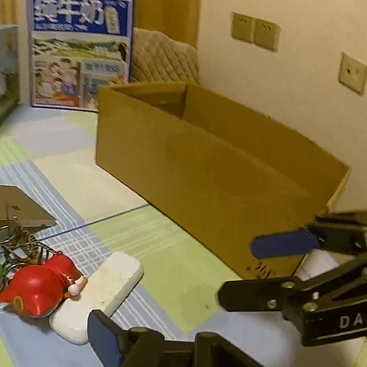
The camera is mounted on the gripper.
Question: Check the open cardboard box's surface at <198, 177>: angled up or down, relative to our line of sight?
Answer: down

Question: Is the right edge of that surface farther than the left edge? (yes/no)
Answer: no

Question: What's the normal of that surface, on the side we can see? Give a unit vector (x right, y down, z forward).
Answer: [-0.62, 0.27, -0.74]

